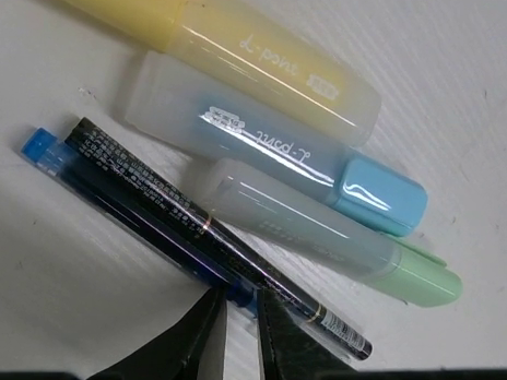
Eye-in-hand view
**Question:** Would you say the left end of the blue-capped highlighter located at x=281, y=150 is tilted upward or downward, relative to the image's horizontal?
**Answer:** Up.

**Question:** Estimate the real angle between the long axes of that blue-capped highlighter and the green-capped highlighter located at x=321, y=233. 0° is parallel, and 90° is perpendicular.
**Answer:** 4°.

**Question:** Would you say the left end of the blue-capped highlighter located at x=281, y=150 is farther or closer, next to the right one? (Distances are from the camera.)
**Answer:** Closer.

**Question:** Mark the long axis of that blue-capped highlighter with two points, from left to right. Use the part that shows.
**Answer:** x=136, y=81 and x=421, y=217

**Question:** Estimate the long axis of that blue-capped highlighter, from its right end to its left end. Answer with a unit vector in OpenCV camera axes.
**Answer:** (-0.87, -0.36, -0.35)

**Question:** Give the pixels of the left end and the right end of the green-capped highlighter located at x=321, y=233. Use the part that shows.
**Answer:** x=193, y=173 and x=458, y=298

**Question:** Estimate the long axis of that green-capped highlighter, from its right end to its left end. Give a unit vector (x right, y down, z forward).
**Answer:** (-0.83, -0.40, -0.39)

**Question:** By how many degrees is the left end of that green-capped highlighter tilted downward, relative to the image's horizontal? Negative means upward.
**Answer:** -25

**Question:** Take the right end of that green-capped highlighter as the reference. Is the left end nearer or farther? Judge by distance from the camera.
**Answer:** Nearer.

